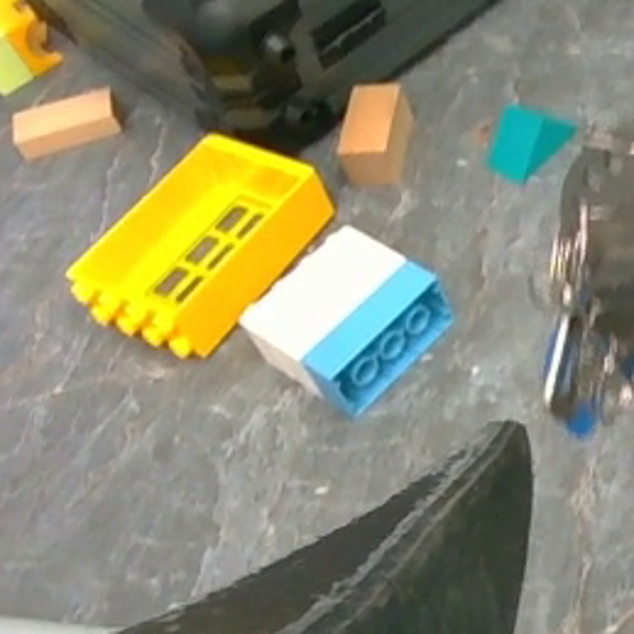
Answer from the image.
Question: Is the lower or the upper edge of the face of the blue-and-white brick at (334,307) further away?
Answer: The upper edge.

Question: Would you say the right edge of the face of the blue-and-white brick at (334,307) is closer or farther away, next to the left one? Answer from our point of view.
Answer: Closer.

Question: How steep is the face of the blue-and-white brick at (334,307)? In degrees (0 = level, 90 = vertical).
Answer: 2 degrees.

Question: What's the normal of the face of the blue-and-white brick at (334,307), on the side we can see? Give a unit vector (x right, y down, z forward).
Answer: (-0.35, -0.58, -0.73)

